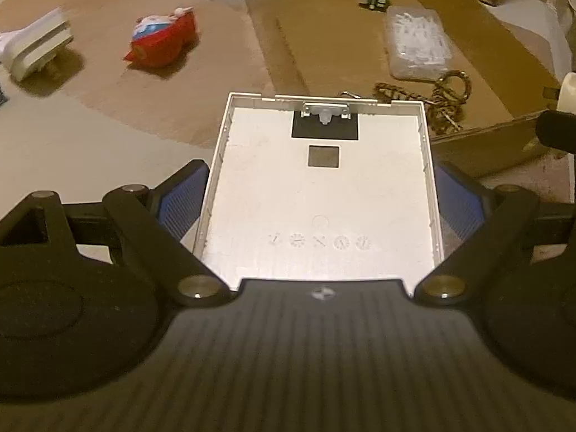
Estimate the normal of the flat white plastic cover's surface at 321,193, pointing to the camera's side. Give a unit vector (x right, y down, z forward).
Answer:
(-0.07, -0.42, -0.91)
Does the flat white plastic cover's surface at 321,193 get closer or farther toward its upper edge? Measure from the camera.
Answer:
farther
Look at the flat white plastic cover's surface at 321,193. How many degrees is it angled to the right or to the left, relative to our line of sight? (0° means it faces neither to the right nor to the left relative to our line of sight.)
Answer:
0 degrees
